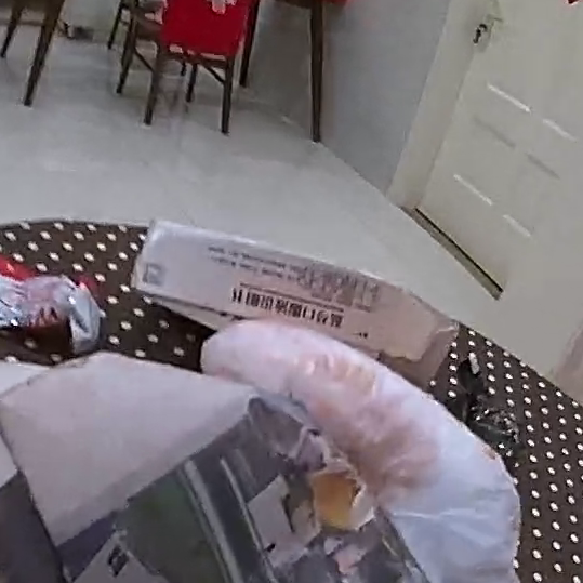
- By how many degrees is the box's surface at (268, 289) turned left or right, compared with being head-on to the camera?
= 9° left
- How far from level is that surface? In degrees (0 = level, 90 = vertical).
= 59°
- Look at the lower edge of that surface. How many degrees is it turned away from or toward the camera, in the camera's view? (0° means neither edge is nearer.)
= 7° toward
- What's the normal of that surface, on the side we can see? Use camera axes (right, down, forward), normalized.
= x=-0.11, y=-0.12, z=-0.99
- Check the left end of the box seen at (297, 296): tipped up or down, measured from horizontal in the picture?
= up
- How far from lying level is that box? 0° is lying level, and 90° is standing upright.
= 12°
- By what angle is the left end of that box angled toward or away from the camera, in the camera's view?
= 7° away
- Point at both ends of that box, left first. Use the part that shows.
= (136, 261) and (454, 340)
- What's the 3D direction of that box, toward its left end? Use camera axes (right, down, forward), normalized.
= x=-0.97, y=-0.21, z=0.13
